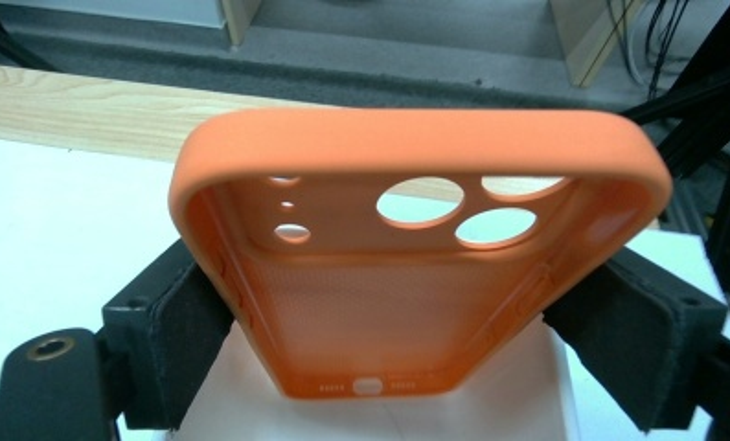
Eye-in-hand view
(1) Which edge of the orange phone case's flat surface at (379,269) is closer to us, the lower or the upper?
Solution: upper
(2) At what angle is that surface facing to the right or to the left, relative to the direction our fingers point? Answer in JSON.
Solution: {"direction": "right", "degrees": 2}
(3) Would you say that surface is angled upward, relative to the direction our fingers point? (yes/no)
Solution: no
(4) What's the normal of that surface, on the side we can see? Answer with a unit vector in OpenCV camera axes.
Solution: (0.04, 0.80, -0.60)
